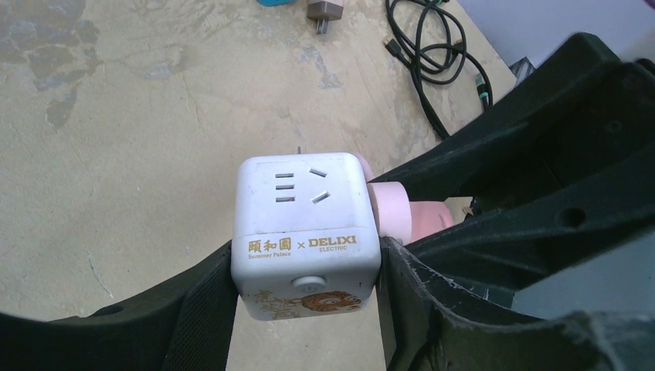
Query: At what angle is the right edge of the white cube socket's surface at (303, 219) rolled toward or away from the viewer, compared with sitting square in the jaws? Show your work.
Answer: Normal (right, down, forward): (0.03, -0.58, -0.82)
Line between the fingertips: (1.00, 0.01, 0.00)
Result: away by 2°
